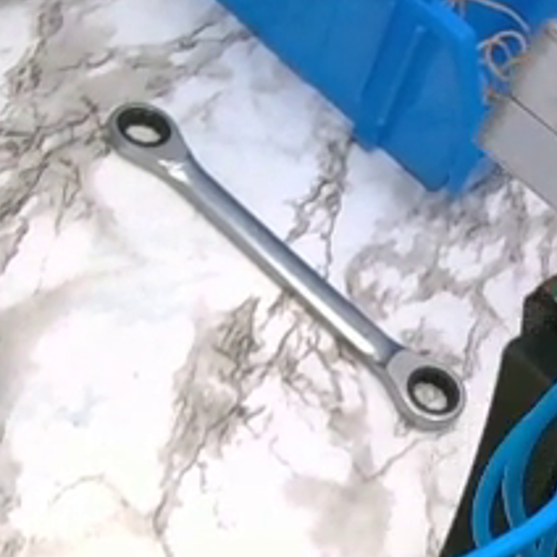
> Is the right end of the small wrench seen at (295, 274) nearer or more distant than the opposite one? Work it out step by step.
Ends: right (455, 419); left (114, 111)
Axis, left to right (right, down, forward): [0.70, 0.65, -0.29]
Result: nearer
